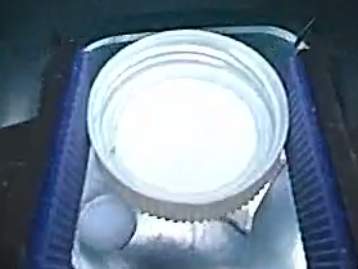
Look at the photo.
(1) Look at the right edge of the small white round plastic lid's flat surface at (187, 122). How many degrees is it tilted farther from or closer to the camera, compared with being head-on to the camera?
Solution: 2 degrees farther from the camera
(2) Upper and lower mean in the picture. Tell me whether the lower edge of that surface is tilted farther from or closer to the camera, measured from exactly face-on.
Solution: closer to the camera
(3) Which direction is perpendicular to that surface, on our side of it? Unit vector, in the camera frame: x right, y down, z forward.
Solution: (0.01, -0.43, -0.90)
